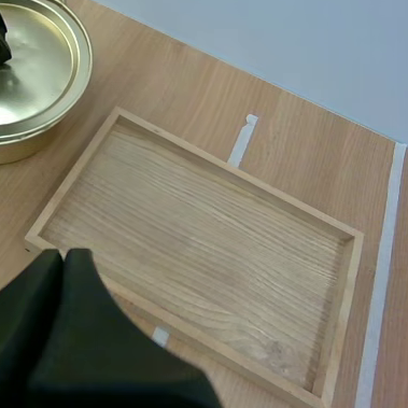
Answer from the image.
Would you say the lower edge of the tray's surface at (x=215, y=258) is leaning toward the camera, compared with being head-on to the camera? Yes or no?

Yes

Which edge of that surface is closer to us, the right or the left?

Left

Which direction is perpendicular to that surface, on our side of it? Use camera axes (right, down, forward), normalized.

x=0.31, y=-0.38, z=-0.87

